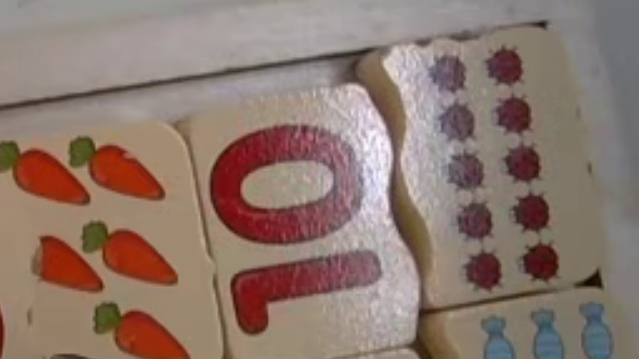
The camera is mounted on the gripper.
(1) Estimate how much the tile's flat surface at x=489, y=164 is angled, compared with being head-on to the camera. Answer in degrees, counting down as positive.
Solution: -14
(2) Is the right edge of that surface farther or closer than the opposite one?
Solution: Farther.
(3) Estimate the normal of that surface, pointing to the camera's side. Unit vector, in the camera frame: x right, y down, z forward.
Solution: [0.53, -0.18, -0.83]
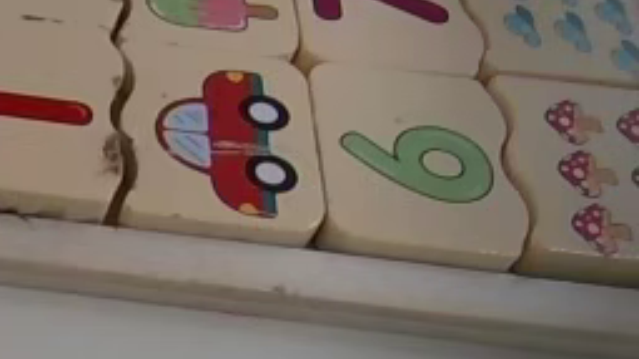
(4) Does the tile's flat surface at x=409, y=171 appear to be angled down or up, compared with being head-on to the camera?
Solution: Up.
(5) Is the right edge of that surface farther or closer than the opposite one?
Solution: Farther.
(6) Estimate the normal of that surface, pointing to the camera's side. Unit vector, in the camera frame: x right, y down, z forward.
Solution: [0.40, -0.70, -0.59]
